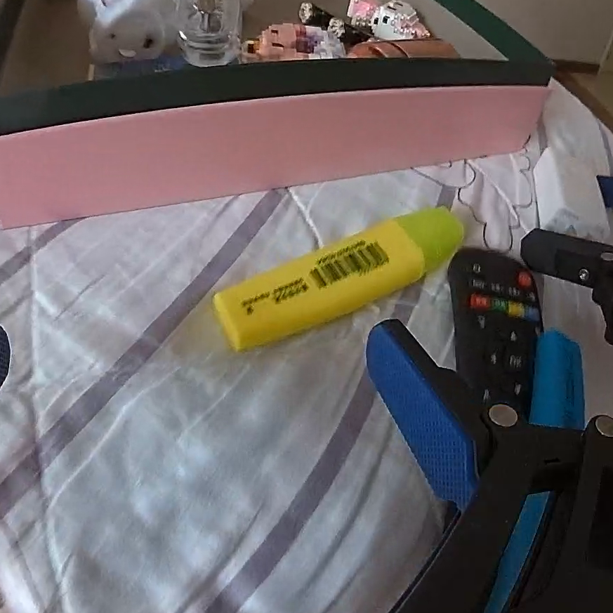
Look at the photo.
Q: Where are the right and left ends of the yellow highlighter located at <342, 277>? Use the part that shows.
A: <459, 220> and <220, 327>
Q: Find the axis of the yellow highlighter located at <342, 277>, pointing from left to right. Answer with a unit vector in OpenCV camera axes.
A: x=0.86, y=-0.36, z=0.35
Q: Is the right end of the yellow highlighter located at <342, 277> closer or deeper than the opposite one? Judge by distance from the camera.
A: deeper
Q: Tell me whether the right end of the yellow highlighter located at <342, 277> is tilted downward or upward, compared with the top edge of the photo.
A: upward
